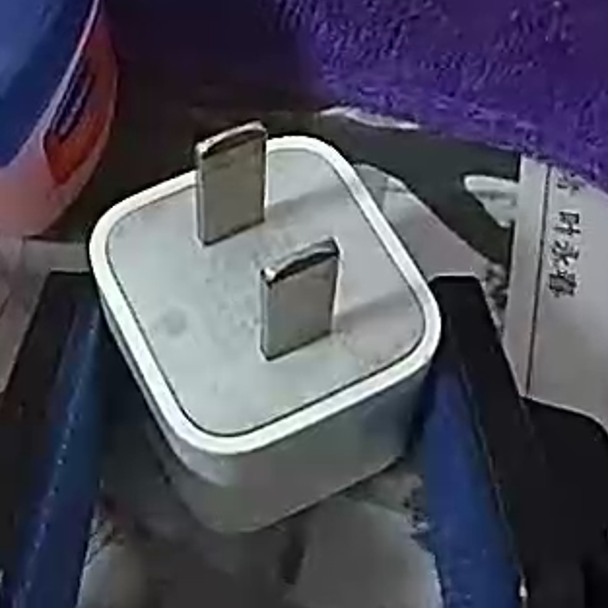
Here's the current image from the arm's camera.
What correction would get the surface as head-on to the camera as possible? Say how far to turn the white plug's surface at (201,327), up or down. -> turn it 22 degrees down
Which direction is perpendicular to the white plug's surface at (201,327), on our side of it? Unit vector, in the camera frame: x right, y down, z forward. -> (0.07, -0.40, -0.92)
